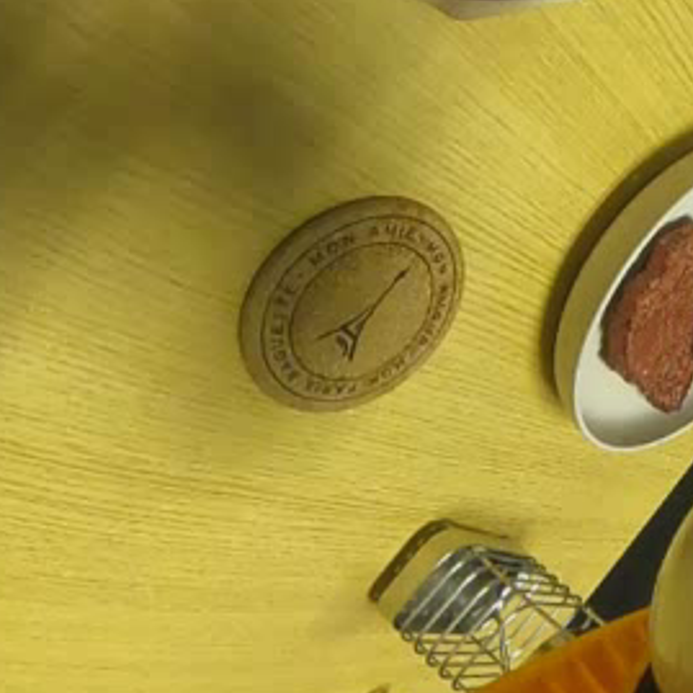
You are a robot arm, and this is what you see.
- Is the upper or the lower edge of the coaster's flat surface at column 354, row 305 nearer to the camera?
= Upper
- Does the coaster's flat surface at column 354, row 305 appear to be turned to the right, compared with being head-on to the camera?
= Yes
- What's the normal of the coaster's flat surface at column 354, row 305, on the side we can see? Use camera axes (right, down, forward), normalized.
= (0.51, 0.52, -0.69)
